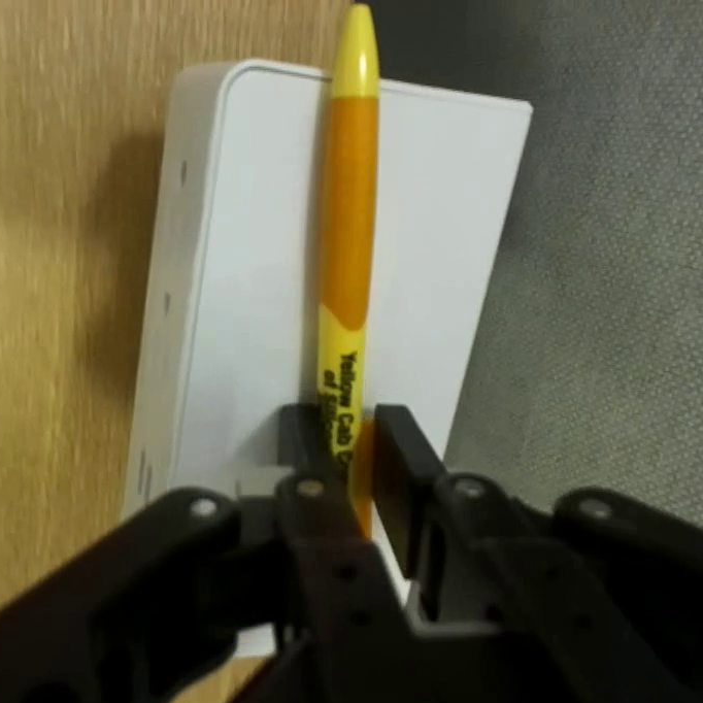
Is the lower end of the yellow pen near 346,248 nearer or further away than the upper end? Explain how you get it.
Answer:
Ends: lower 336,470; upper 357,3
Axis, upper to lower (right, down, forward): (-0.04, 0.96, 0.27)
Result: Further away
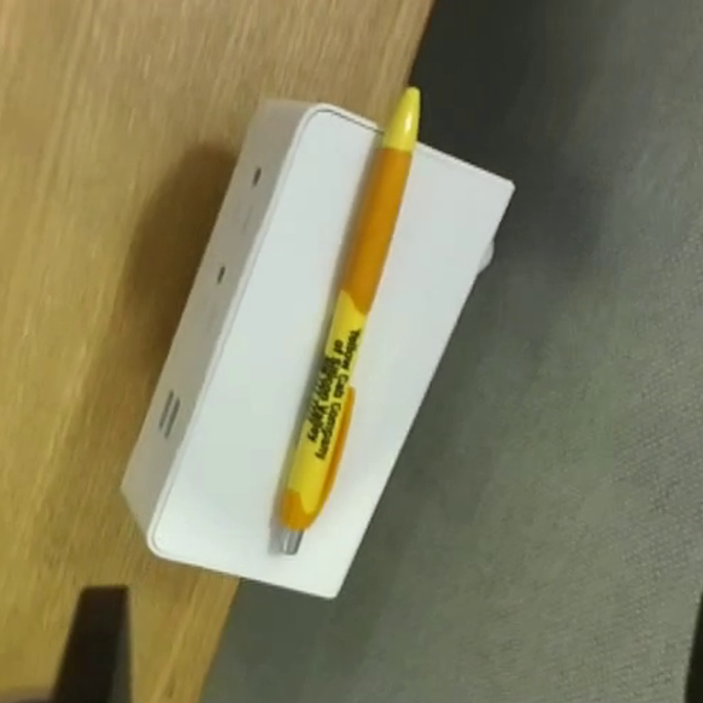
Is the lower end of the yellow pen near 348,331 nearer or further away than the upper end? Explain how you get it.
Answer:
Ends: lower 291,555; upper 410,87
Axis, upper to lower (right, down, forward): (-0.24, 0.96, 0.15)
Result: Further away
